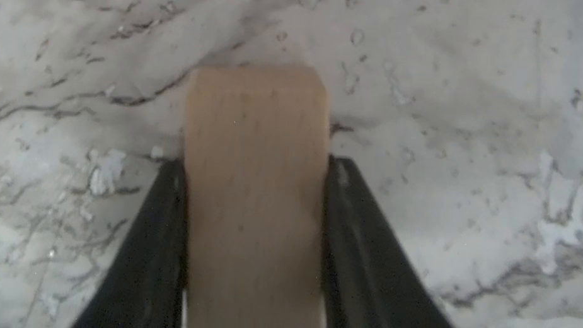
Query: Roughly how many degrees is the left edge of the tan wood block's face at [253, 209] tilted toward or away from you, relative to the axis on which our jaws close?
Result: 4 degrees toward
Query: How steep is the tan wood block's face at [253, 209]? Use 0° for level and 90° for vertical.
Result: 5 degrees
